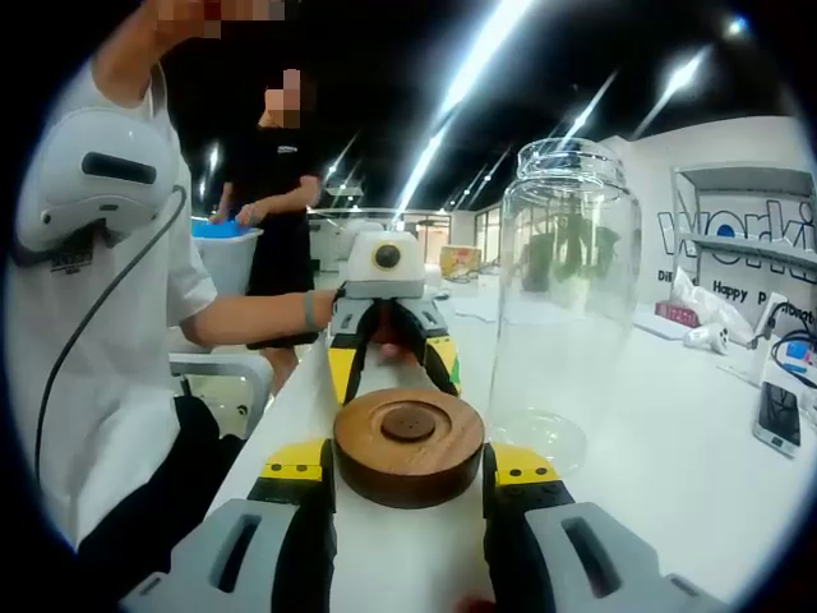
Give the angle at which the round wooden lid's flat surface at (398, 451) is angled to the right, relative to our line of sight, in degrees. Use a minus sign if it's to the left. -2
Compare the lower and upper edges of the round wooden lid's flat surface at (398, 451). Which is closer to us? lower
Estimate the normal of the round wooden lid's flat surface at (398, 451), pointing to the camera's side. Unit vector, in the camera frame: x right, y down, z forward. [0.00, -0.95, -0.31]
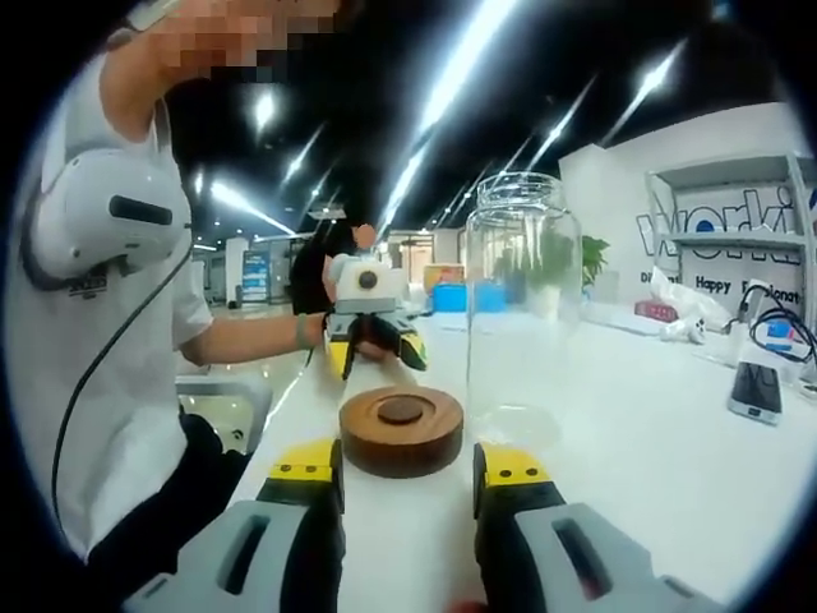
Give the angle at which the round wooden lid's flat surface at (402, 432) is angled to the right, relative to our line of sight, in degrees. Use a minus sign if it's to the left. -3
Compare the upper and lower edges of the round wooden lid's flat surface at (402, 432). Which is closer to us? lower
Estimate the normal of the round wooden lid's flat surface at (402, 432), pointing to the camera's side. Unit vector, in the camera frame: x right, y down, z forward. [-0.01, -0.99, -0.17]
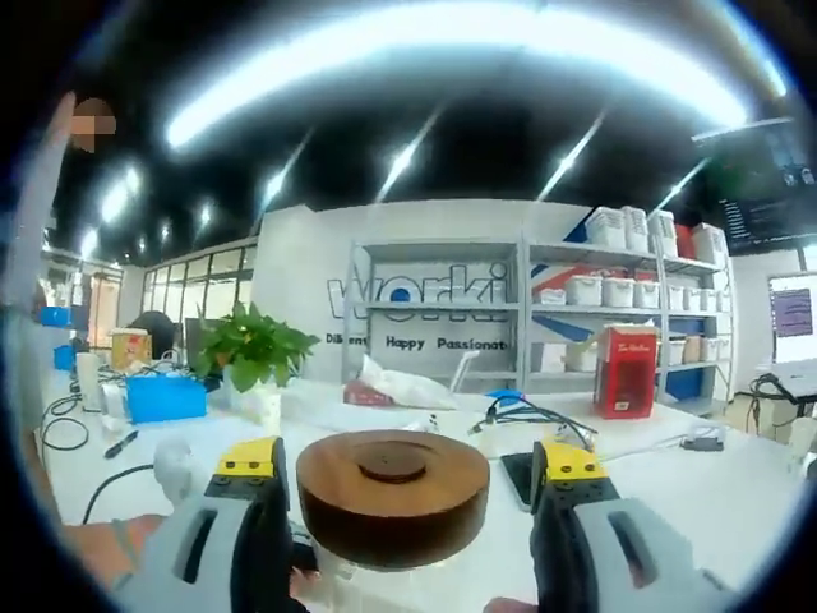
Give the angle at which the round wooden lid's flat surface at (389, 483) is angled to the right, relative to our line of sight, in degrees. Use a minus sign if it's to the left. 0
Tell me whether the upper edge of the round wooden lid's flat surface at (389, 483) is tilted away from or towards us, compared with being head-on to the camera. away
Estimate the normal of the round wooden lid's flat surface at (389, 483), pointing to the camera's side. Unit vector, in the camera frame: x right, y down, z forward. [0.04, -1.00, 0.03]
